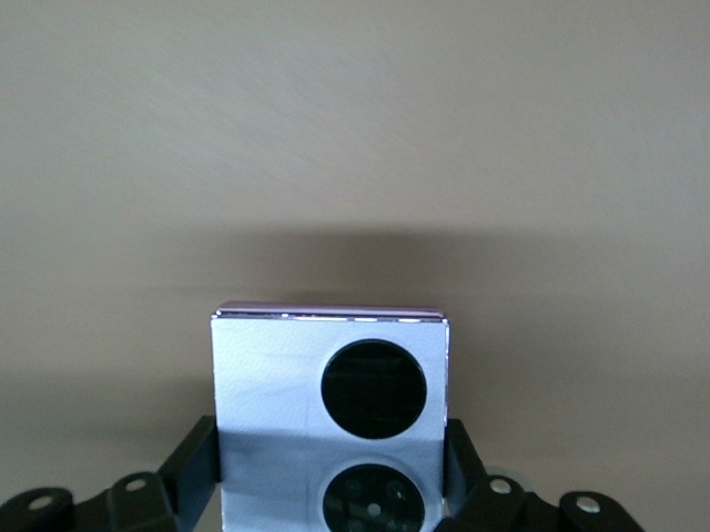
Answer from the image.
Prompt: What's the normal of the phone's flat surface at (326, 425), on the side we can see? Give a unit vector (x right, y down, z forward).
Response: (-0.11, 0.09, -0.99)

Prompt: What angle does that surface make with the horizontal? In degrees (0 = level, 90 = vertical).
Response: 11°

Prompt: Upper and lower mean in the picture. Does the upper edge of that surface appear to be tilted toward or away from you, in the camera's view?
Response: toward

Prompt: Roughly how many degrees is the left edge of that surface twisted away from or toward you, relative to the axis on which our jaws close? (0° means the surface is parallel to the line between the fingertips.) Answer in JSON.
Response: {"direction": "away", "degrees": 6}

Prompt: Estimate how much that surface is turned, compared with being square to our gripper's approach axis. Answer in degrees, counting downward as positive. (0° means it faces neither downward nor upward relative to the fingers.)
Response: 1

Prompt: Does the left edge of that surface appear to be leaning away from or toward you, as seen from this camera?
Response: away

